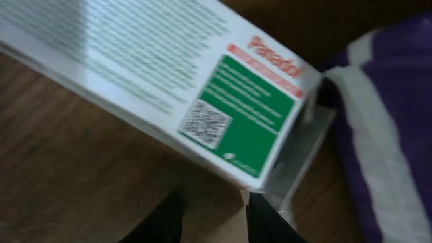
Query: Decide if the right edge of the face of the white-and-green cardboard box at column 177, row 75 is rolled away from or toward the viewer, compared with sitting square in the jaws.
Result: away
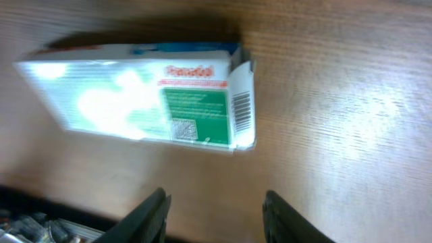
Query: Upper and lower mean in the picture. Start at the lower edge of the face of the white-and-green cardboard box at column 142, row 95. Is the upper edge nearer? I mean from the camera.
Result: yes
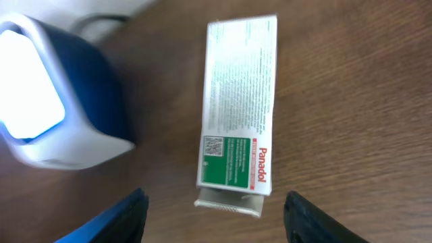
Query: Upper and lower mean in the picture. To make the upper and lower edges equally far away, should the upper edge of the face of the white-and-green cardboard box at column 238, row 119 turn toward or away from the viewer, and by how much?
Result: turn it 7 deg toward the viewer
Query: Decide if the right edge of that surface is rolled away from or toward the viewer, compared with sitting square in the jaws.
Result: toward
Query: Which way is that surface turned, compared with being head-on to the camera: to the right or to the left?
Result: left
